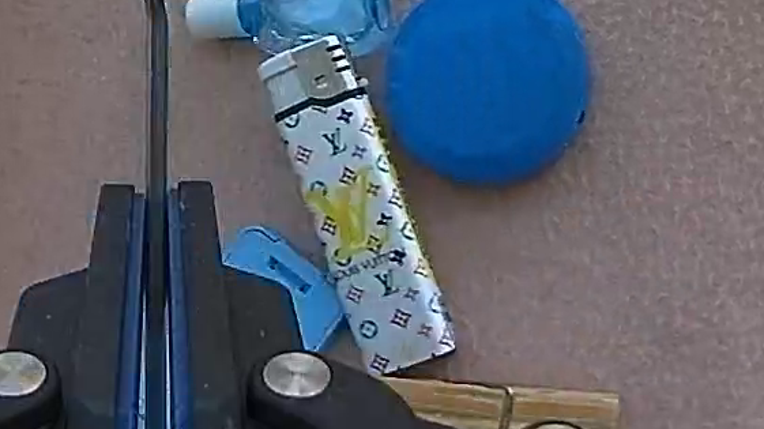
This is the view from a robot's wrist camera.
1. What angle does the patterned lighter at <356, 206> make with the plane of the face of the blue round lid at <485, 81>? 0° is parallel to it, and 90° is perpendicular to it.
9 degrees.
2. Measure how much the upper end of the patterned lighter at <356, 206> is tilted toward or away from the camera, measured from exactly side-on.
Away by 2 degrees.
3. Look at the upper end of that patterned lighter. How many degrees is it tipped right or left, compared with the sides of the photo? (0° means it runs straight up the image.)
Left by 21 degrees.
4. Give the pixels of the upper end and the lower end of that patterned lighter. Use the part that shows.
<293, 47> and <415, 366>
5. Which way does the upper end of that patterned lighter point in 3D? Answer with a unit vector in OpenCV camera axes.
(-0.37, -0.93, 0.01)
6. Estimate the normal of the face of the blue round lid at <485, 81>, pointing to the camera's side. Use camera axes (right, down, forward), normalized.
(-0.27, -0.07, -0.96)
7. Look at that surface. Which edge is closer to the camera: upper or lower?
Lower.
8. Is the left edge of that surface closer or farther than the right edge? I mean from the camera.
Farther.
